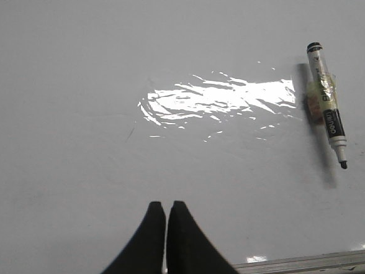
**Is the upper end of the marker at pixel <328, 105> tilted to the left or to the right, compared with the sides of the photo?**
to the left

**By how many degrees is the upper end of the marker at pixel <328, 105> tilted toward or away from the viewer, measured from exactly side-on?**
away from the viewer by 24 deg

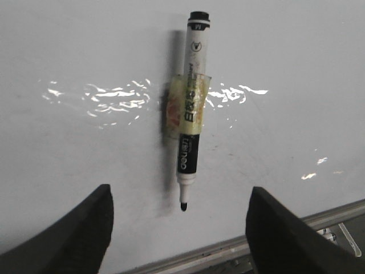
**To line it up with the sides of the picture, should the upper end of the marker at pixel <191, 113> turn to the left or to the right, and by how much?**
turn it to the left by 5 deg

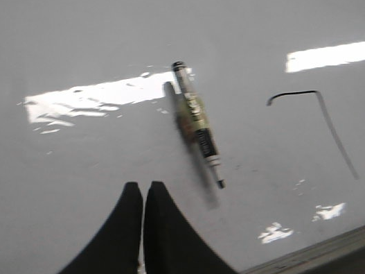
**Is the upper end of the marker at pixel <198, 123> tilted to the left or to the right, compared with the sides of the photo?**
to the left

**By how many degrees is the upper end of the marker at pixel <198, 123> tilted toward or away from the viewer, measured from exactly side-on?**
away from the viewer by 18 deg

